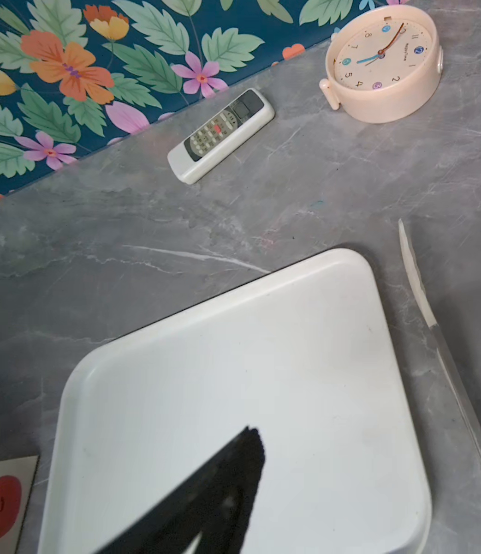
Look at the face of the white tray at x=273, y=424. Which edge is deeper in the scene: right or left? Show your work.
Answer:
Normal (right, down, forward): [-0.62, -0.34, -0.71]
Result: the left edge
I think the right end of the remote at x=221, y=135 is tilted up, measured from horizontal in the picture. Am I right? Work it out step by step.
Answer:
Ends: right x=266, y=99; left x=173, y=174
Result: yep
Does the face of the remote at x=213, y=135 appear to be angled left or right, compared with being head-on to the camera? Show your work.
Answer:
Normal (right, down, forward): [-0.63, -0.33, -0.70]
Result: left
